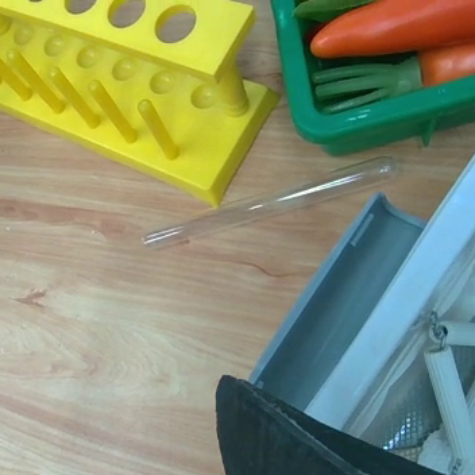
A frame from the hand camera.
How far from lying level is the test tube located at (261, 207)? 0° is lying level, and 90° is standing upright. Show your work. Ends: right (398, 165); left (144, 244)
Axis, left to right (right, down, forward): (0.96, -0.28, -0.05)
Up: (-0.14, -0.29, -0.95)
Result: 1 deg
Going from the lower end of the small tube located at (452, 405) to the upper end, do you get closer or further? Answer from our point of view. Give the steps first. Ends: upper (437, 348); lower (468, 464)
Axis, lower to upper (right, down, forward): (-0.33, -0.92, -0.23)
Result: Closer
